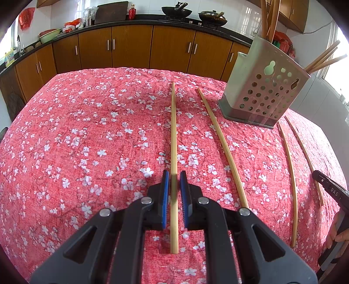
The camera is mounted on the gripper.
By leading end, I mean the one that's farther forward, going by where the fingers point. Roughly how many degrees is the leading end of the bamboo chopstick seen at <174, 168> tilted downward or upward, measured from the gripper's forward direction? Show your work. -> Ends: upper <173, 82>; lower <174, 253>
Axis, lower to upper (right, down, forward): x=-0.01, y=-0.78, z=0.63
Fingers: x=-0.01, y=-0.26, z=0.97
Result: upward by 36°
